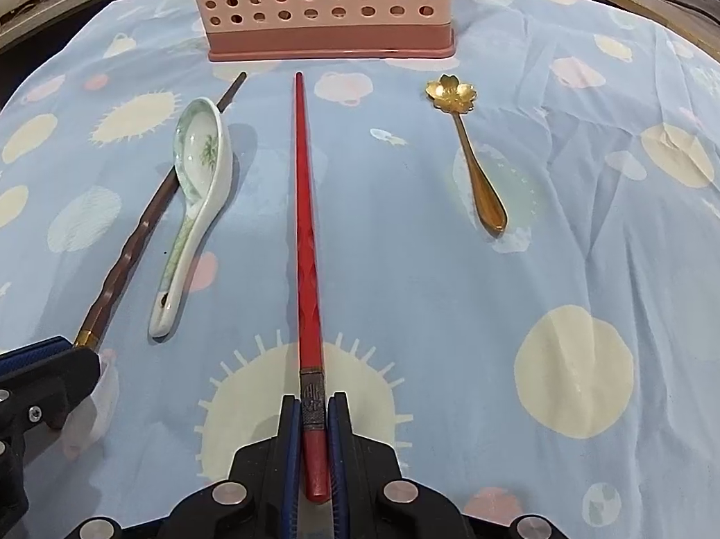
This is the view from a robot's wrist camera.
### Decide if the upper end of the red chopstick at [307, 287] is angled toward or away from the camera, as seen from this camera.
Away from the camera.

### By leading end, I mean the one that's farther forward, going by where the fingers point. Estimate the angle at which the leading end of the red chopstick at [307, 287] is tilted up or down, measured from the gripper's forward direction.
Up by 40°.

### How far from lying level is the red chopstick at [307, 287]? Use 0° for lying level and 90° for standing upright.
2°.

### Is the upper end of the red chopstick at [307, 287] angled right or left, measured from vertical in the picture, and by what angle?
Left by 2°.

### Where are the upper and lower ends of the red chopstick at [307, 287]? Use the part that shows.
[299, 72] and [317, 503]

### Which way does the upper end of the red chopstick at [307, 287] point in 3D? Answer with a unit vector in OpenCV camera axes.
(-0.11, -0.77, 0.63)

